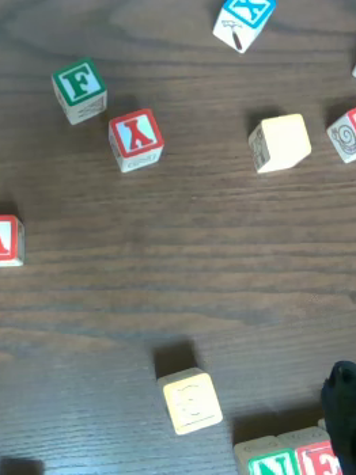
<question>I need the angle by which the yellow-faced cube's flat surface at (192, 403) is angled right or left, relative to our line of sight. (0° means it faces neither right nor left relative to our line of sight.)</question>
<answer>Right by 11 deg.</answer>
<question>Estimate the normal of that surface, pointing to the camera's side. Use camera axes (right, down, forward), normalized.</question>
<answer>(0.17, -0.16, -0.97)</answer>
